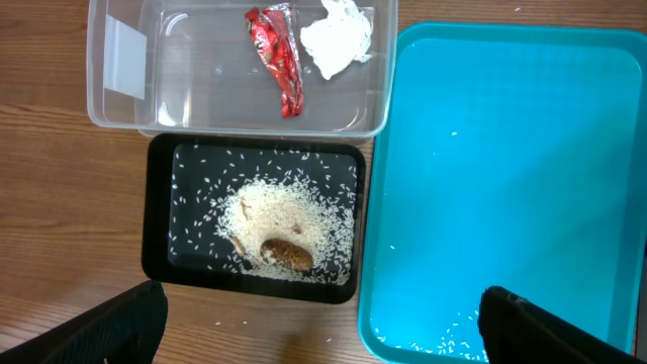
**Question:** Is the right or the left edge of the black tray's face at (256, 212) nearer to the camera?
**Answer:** The right edge

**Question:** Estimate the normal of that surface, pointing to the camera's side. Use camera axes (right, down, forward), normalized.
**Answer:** (-0.13, 0.02, -0.99)

